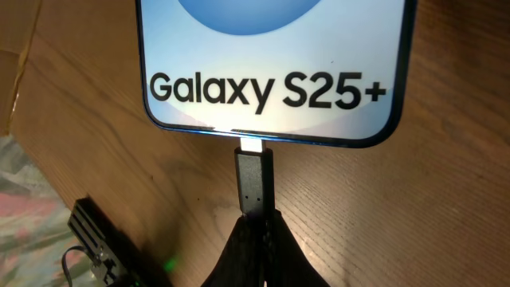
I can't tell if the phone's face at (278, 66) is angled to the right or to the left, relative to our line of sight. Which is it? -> left
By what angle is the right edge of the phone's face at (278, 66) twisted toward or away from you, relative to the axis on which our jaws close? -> toward by 17 degrees
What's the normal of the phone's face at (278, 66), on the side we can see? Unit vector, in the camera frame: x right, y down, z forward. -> (-0.29, 0.25, -0.93)
